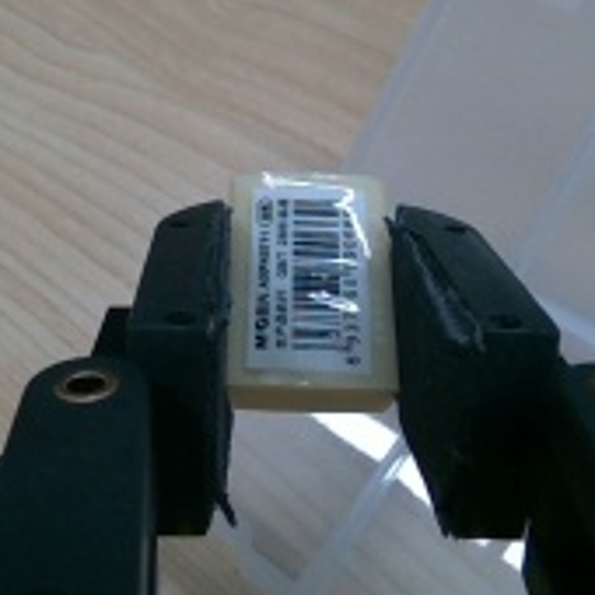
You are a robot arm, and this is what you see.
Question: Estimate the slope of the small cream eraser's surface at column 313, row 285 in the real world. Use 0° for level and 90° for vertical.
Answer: 4 deg.

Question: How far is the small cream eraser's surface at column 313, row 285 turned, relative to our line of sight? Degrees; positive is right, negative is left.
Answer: 5

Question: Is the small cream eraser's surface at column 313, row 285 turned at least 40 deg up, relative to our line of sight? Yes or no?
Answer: No.

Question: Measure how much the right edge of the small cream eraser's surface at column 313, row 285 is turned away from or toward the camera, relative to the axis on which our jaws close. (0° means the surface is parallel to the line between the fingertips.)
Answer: 0 deg.

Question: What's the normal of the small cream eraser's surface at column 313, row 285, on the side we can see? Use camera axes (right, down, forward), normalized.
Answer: [0.06, -0.49, -0.87]

